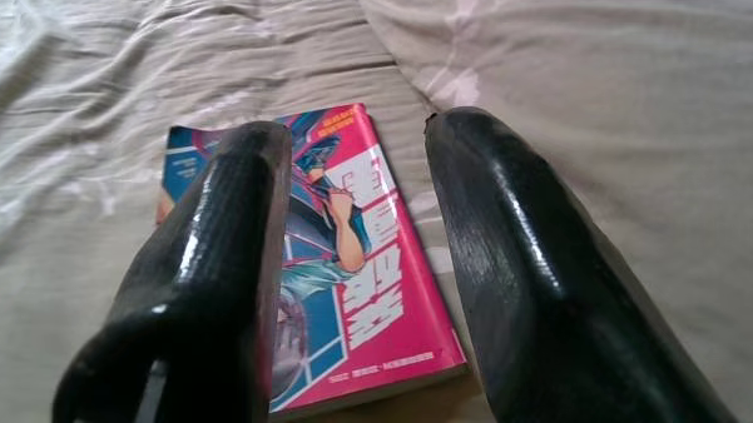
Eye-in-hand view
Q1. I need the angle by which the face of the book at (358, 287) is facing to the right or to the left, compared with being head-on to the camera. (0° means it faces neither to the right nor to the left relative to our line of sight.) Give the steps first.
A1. Normal (right, down, forward): (-0.05, -0.66, -0.75)
Result: left by 5 degrees

